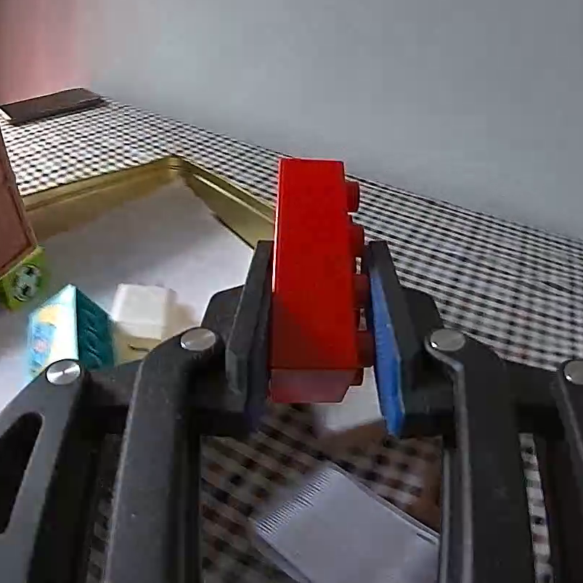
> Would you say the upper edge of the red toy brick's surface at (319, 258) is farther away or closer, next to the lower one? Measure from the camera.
Farther away.
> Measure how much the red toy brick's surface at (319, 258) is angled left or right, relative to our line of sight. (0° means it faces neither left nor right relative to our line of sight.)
Right by 3°.
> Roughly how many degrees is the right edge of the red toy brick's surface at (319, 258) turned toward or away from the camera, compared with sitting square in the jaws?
Away by 2°.
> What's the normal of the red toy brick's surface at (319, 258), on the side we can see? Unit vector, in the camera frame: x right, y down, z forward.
[-0.01, -0.44, -0.90]
